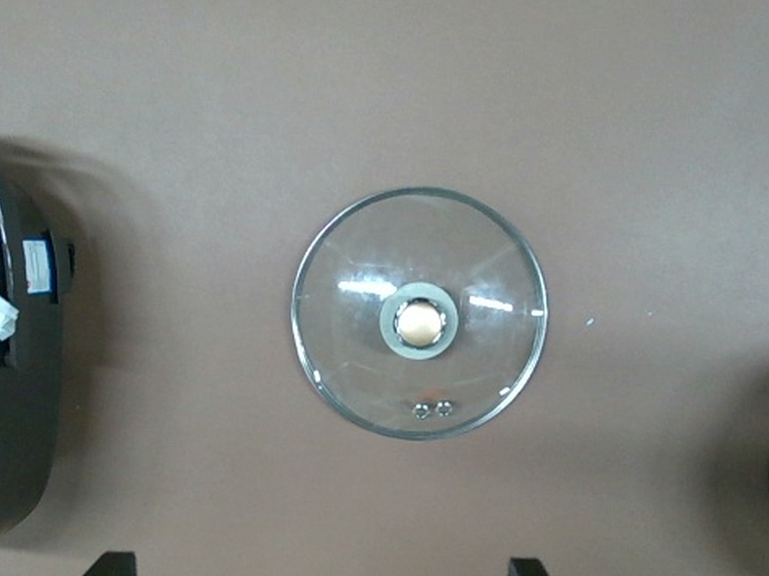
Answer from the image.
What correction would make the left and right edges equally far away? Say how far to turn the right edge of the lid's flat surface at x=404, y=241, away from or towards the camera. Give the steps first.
Normal (right, down, forward): x=-0.03, y=0.05, z=-1.00
Result: 0 degrees
